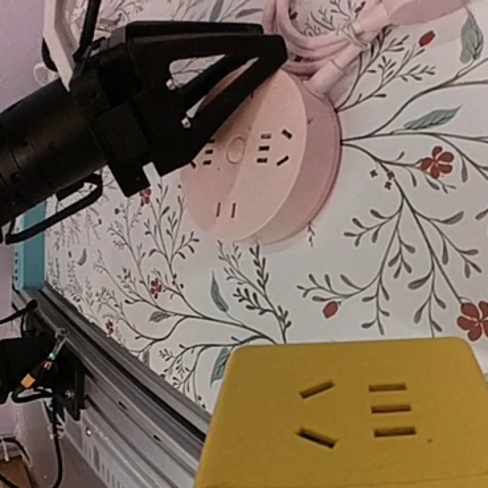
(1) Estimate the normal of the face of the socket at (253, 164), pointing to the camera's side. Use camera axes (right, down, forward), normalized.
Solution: (-0.73, -0.02, -0.69)
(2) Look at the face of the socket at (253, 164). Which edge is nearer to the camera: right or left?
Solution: The right edge.
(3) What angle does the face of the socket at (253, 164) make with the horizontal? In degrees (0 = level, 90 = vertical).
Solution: 2°.
